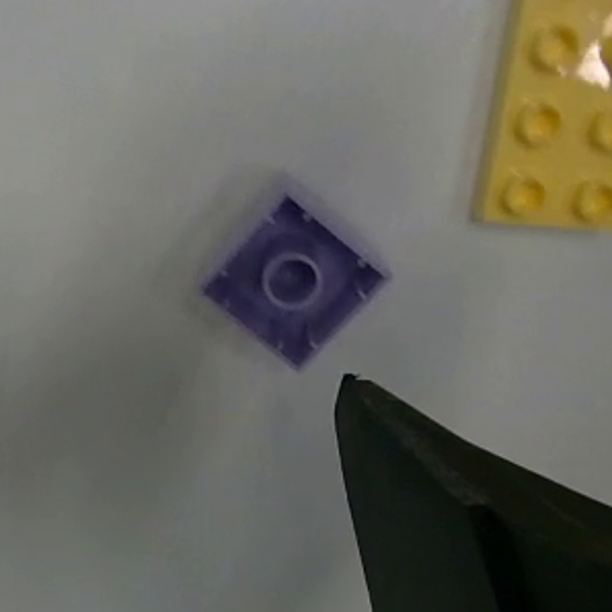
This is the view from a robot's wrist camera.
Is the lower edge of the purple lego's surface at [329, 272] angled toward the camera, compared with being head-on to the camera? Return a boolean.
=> False
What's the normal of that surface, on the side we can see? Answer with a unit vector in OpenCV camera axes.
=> (0.02, 0.33, -0.95)
